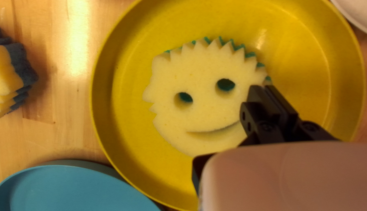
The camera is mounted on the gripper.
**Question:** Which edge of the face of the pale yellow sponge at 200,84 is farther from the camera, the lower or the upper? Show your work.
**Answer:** Normal (right, down, forward): [-0.12, 0.31, -0.94]
Result: The lower edge.

